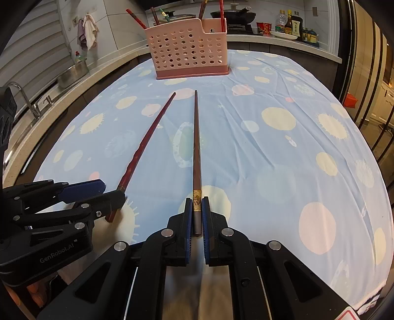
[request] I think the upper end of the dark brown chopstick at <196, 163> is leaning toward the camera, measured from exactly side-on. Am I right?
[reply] No.
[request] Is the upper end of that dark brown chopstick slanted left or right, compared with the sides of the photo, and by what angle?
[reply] 0 degrees.
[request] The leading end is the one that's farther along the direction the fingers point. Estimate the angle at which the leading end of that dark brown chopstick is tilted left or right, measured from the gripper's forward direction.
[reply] Left by 1 degree.
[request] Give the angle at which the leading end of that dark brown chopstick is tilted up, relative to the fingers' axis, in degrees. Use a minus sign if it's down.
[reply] 36
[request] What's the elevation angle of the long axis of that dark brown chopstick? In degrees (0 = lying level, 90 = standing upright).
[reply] 2 degrees.
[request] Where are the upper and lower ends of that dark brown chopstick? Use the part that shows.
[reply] <196, 90> and <197, 236>
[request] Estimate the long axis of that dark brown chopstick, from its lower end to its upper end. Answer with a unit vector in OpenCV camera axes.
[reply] [-0.01, -0.75, 0.66]
